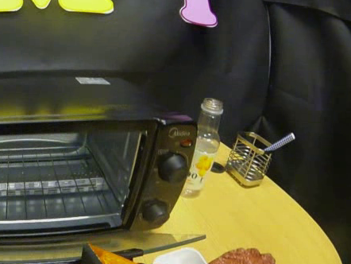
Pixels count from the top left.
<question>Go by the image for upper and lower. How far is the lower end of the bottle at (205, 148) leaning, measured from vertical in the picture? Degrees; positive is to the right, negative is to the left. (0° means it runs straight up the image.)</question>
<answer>-12</answer>
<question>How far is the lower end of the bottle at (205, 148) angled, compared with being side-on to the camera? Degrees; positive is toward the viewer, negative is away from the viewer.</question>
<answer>-12</answer>
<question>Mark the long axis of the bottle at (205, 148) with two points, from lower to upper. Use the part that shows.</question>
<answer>(191, 197) and (212, 98)</answer>
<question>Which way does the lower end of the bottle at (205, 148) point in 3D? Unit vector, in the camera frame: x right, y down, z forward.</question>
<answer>[-0.15, 0.98, 0.16]</answer>
